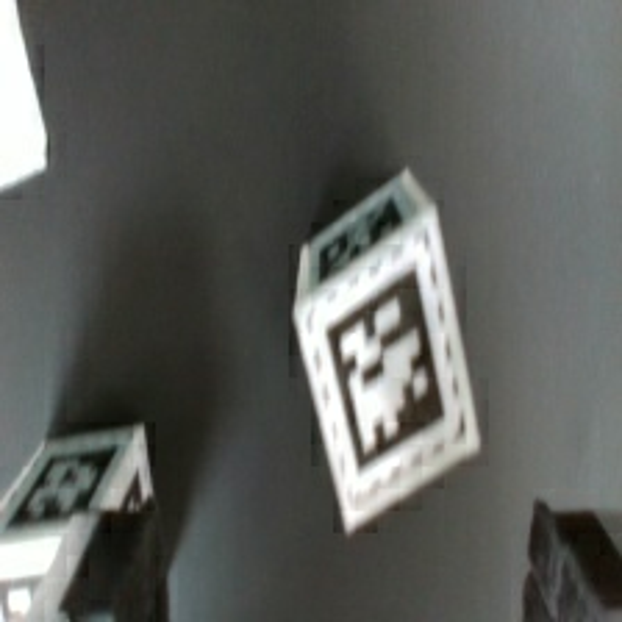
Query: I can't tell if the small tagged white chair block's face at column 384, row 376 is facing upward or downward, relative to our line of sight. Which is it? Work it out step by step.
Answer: Normal (right, down, forward): x=-0.02, y=0.27, z=-0.96
Result: downward
